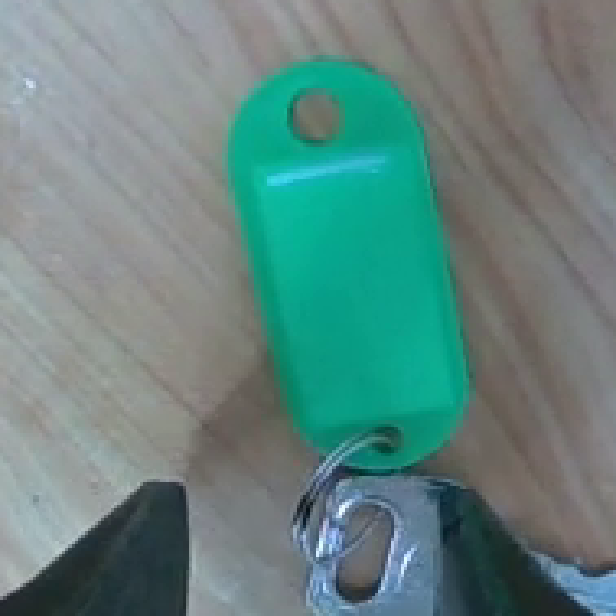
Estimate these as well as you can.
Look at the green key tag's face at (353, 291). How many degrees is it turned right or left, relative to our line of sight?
left by 1°

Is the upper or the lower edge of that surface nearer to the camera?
upper

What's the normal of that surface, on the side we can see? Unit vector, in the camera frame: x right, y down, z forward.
x=-0.05, y=0.32, z=-0.95

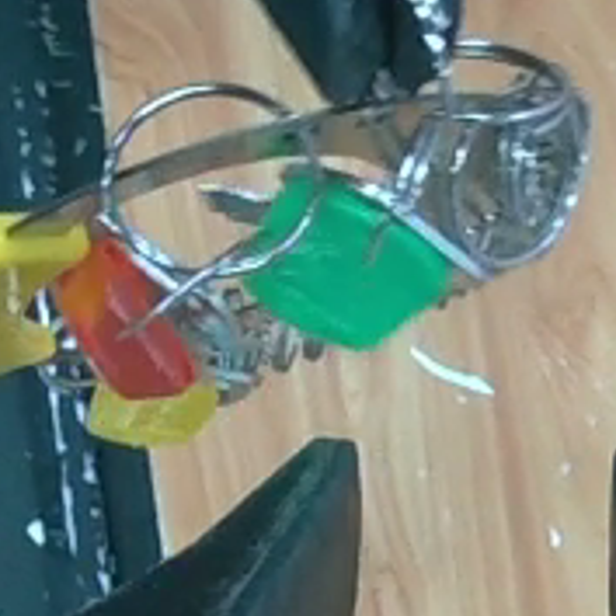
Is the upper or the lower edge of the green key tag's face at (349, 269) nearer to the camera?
upper

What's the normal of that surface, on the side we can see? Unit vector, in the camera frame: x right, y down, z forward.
x=-0.15, y=0.58, z=-0.80

